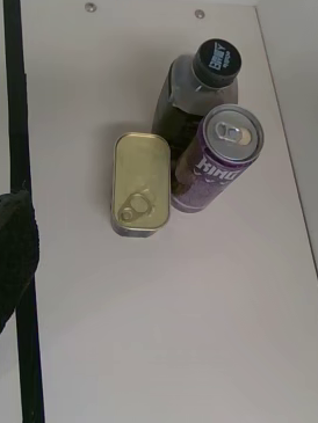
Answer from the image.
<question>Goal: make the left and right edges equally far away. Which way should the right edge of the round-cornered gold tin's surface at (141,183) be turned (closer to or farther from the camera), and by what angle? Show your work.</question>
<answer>Normal (right, down, forward): (0.15, -0.23, -0.96)
Result: Turn it closer to the camera by 7°</answer>
